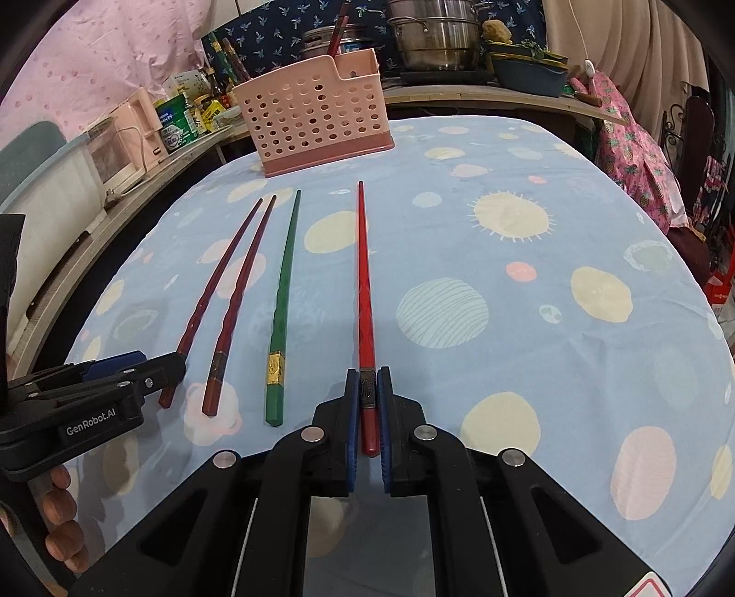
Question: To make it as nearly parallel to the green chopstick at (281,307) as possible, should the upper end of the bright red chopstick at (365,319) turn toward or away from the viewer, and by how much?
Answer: 0 degrees

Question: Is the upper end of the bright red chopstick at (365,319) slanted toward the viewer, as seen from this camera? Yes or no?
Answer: No

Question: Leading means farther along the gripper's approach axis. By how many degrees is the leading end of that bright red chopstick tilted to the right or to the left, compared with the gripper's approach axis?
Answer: Left by 3 degrees

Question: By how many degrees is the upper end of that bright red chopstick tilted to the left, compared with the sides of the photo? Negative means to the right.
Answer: 2

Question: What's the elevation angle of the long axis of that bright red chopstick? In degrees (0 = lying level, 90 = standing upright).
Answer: 1 degree

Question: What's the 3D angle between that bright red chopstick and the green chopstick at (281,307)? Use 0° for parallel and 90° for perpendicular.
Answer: 5 degrees

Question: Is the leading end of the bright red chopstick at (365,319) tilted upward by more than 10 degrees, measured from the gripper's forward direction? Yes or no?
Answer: Yes

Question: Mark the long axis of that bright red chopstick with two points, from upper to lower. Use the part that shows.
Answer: (360,181) and (371,457)

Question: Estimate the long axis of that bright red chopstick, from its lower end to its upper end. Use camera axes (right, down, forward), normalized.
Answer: [-0.03, -0.72, 0.69]

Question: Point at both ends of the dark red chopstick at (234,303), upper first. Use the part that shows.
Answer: (275,195) and (208,416)

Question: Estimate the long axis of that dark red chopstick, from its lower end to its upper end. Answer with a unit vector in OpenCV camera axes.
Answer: [-0.08, -0.72, 0.69]

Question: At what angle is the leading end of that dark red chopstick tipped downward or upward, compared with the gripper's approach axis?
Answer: Up by 33 degrees

